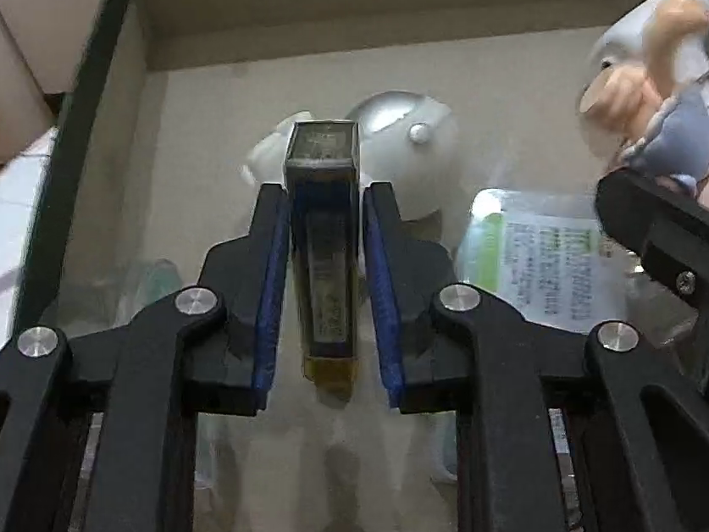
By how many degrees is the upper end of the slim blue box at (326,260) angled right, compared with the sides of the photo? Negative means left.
-2
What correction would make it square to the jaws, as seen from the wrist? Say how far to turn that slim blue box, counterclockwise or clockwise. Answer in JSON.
{"turn": "clockwise", "degrees": 2}
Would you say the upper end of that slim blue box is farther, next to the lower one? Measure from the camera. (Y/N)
N
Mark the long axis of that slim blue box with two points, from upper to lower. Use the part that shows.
(321,119) and (330,400)
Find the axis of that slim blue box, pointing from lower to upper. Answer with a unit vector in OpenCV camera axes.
x=0.00, y=-0.79, z=-0.61
